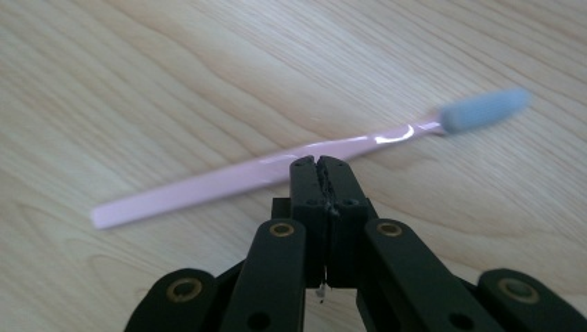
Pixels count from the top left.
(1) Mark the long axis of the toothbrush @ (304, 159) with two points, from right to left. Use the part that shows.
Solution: (530, 97) and (91, 218)
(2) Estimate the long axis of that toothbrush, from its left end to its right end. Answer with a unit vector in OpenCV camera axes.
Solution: [0.95, -0.26, -0.16]
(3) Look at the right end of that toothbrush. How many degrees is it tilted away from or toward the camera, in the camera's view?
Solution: 11 degrees toward the camera
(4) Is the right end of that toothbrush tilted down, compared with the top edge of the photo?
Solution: no
